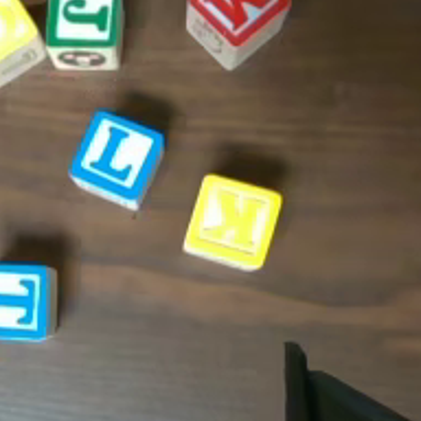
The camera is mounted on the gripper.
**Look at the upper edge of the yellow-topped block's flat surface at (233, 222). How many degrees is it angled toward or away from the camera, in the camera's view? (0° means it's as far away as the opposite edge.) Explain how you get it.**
Normal (right, down, forward): [0.04, -0.12, -0.99]
Result: away from the camera by 6°

